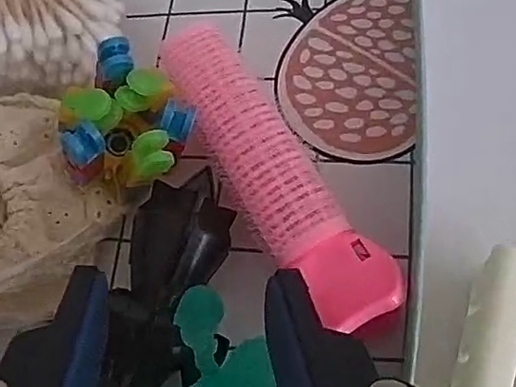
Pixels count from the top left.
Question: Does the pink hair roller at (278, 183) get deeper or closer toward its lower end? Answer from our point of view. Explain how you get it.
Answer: Ends: lower (374, 338); upper (178, 30)
Axis, upper to lower (right, down, forward): (0.47, 0.77, -0.44)
Result: Closer.

